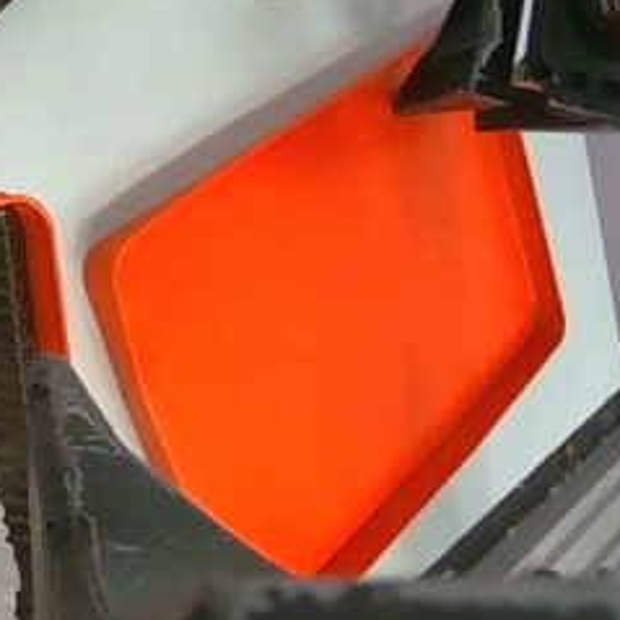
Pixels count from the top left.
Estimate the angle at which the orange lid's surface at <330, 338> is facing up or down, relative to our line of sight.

Down by 3°.

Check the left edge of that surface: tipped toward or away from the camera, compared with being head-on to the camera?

Toward the camera.

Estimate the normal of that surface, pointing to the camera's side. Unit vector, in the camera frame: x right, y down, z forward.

(0.81, 0.01, -0.59)

